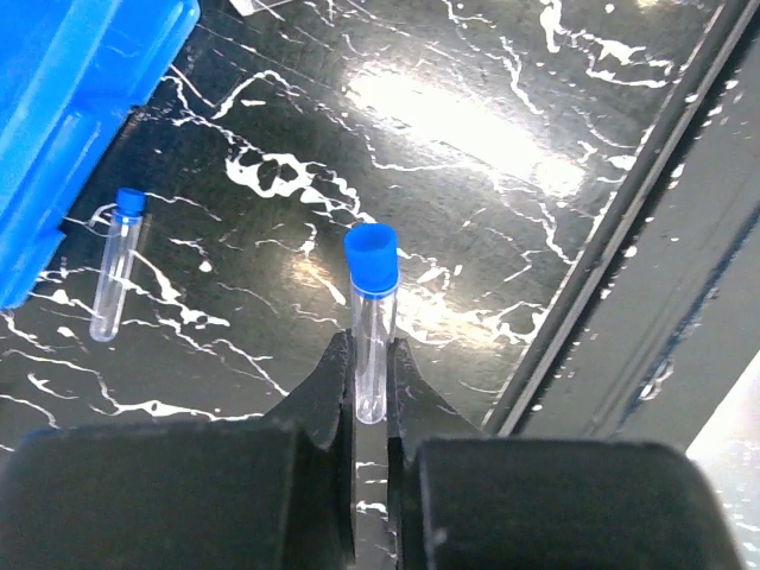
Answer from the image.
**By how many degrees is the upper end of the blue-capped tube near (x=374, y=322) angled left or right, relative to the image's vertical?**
2° right

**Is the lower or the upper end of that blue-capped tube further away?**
The lower end

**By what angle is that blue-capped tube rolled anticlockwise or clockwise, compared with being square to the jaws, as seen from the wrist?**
1° clockwise

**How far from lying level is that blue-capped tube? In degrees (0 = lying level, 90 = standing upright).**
32°

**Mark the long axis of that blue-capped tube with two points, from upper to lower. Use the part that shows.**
(x=376, y=223) and (x=371, y=423)

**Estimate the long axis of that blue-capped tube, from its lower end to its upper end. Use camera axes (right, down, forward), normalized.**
(0.03, -0.64, -0.77)

